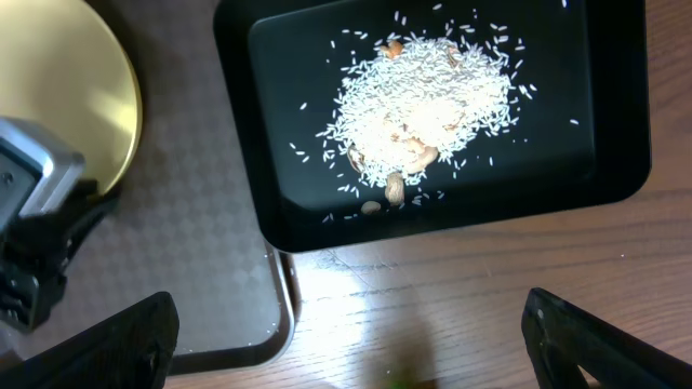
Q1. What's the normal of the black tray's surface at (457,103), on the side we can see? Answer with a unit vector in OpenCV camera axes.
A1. [-0.06, 0.19, -0.98]

